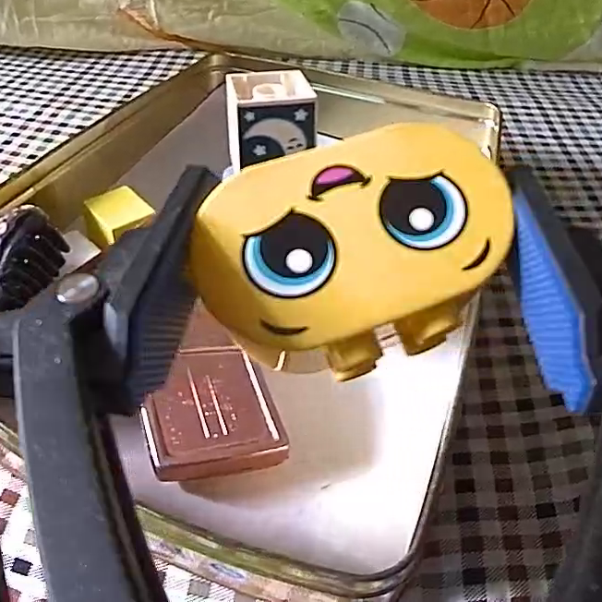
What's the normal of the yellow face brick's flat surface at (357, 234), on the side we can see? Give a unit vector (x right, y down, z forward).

(-0.05, -0.18, -0.98)

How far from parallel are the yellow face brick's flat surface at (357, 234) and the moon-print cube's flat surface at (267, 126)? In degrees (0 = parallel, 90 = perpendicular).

53 deg

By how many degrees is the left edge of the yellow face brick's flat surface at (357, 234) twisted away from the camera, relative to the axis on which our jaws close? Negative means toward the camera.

-2

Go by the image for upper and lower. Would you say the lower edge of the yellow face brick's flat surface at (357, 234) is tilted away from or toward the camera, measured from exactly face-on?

toward

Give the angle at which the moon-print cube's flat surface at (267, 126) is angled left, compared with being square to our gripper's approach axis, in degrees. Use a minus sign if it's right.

-17

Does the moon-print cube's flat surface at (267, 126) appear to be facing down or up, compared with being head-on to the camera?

down

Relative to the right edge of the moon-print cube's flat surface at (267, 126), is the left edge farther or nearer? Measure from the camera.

nearer

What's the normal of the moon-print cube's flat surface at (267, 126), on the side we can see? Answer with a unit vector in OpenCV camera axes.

(0.23, 0.63, -0.74)

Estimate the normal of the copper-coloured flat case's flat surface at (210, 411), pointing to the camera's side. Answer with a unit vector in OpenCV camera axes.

(0.11, -0.60, -0.79)

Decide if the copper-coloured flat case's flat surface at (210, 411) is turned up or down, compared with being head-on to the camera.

up

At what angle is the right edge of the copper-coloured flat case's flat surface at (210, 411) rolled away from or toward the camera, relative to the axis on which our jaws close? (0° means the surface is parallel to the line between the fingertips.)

9 deg away

